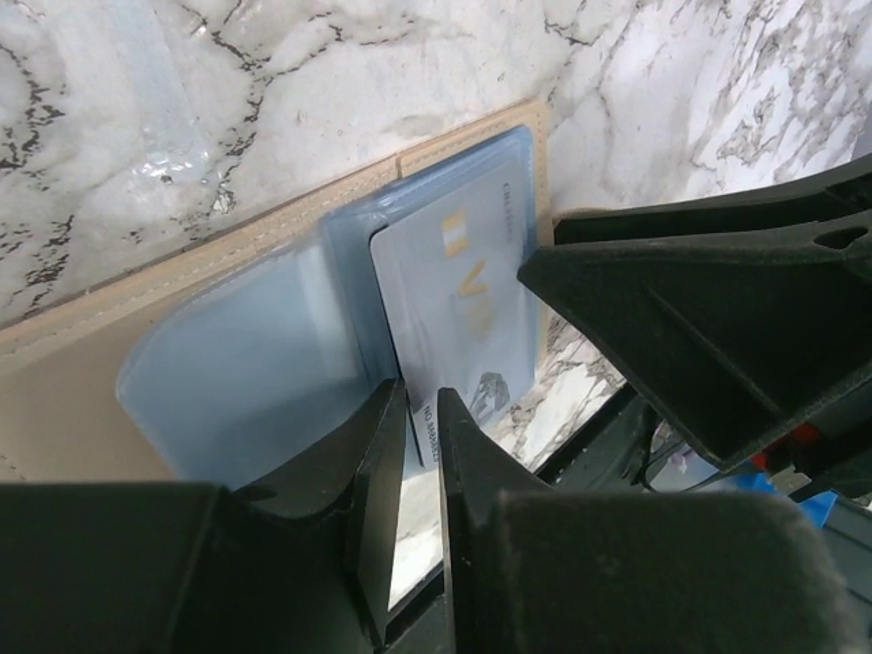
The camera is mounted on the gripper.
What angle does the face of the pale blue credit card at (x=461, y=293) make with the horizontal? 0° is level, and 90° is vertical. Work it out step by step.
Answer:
Normal (right, down, forward): [0.68, 0.29, -0.68]
Up: [0.68, 0.38, -0.62]
Result: 6 degrees
